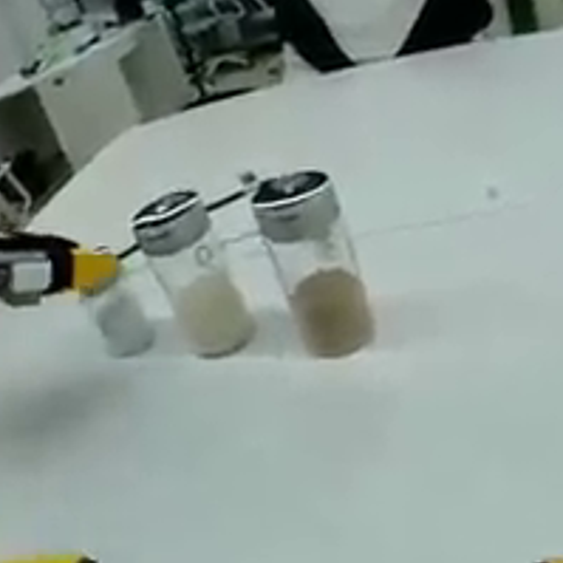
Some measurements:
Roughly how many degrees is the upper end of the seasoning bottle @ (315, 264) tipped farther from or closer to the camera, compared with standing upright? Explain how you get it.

Ends: upper (284, 173); lower (345, 355)
Axis, lower to upper (right, down, forward): (-0.31, -0.82, -0.49)
Up: (-0.32, -0.79, -0.52)
Result: farther by 2°

